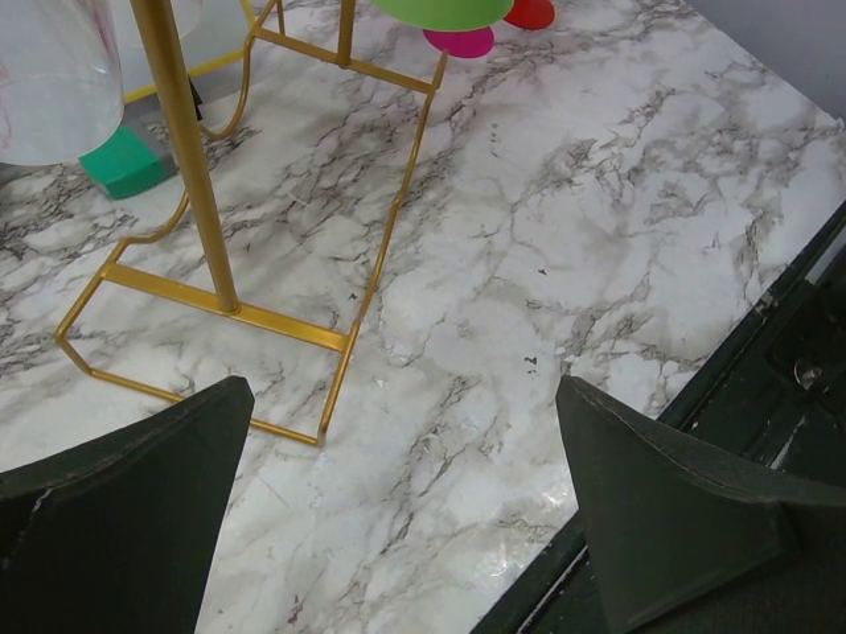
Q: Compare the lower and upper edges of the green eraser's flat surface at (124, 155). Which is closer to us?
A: The lower edge.
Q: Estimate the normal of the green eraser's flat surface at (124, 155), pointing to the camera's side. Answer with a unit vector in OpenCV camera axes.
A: (0.18, -0.37, -0.91)
